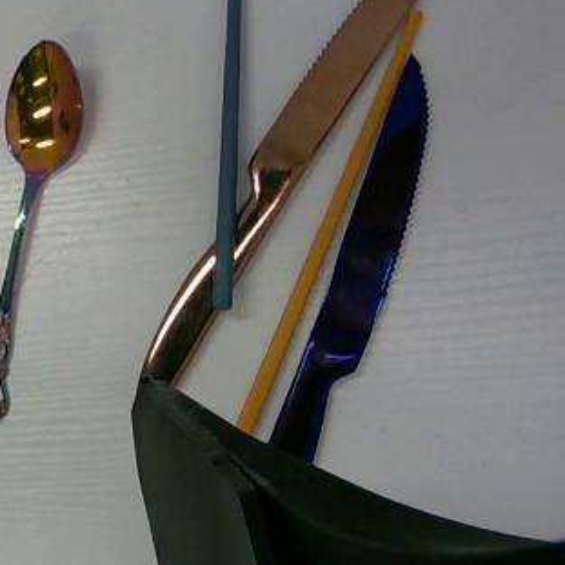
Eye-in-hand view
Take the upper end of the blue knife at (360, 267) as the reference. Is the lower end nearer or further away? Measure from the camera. Nearer.
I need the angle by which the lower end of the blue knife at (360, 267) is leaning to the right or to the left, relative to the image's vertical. 19° left.
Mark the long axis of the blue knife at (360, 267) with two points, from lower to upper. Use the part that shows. (295, 456) and (431, 59)
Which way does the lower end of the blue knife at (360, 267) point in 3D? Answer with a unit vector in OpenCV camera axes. (-0.30, 0.95, -0.11)
